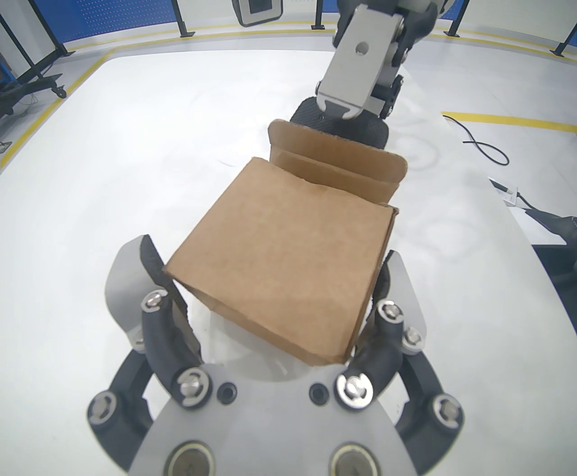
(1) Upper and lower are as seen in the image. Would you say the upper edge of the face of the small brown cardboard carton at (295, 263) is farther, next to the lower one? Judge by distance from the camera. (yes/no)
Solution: yes
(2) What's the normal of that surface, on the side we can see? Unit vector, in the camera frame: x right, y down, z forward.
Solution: [0.07, -0.48, -0.88]
